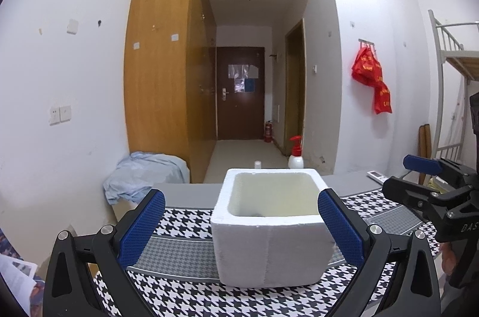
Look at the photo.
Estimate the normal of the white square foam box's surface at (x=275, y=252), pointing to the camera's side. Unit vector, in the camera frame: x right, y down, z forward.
[-0.07, 0.34, -0.94]
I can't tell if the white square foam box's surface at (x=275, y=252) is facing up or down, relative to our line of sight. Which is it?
Down
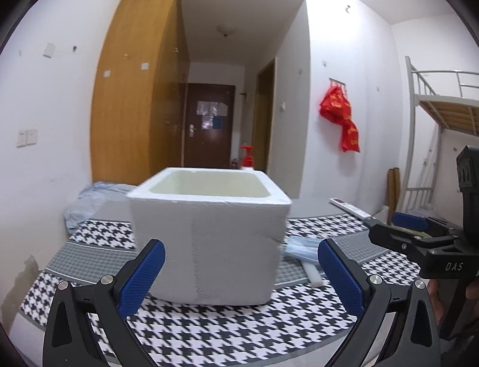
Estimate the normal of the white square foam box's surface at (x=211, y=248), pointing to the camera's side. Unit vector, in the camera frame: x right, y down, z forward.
[0.09, 0.26, -0.96]
